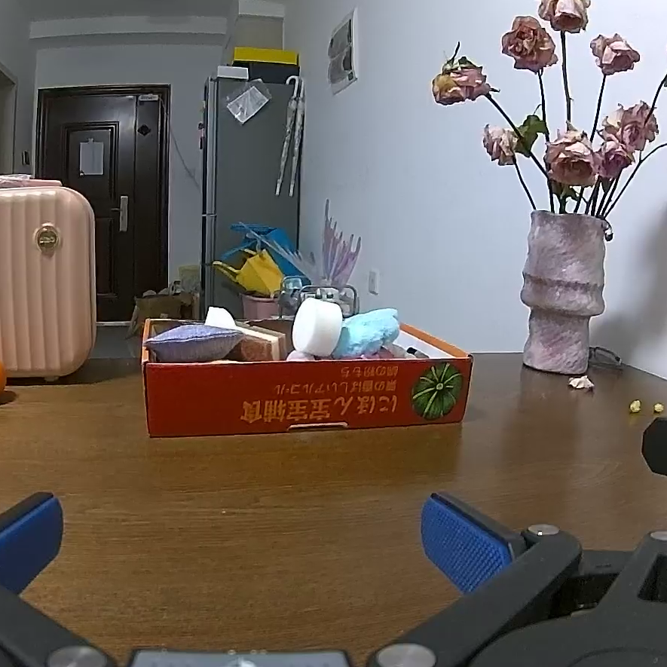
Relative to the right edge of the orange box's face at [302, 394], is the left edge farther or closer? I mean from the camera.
Closer.

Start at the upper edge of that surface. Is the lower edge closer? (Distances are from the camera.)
No.

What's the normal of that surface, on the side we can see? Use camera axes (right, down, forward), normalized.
[0.30, 0.25, -0.92]

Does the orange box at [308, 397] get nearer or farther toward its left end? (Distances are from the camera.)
Nearer.

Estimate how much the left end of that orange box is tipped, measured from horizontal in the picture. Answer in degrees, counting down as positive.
2

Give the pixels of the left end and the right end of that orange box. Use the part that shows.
[142, 401] and [473, 390]

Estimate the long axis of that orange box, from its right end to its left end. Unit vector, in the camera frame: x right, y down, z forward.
[-0.95, 0.01, -0.31]

